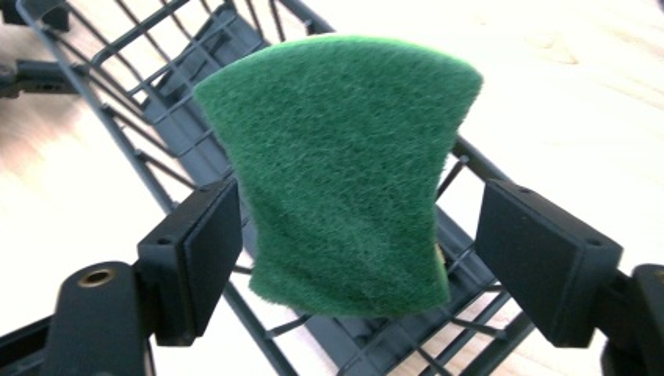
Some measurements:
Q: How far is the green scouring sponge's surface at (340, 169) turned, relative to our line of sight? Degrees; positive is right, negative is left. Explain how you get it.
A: Normal (right, down, forward): (-0.11, 0.48, -0.87)
Result: -6
